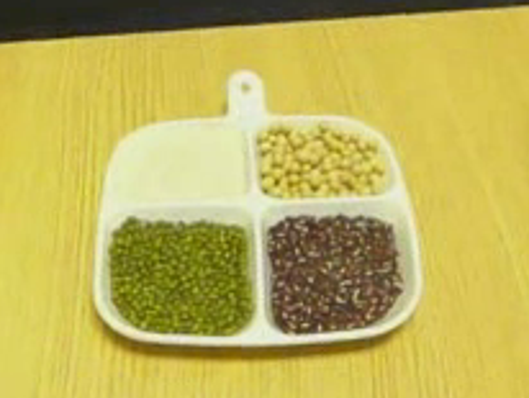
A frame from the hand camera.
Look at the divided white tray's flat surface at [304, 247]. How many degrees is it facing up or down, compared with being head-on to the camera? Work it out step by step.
Normal (right, down, forward): [0.06, -0.67, -0.74]
Result: 38 degrees up
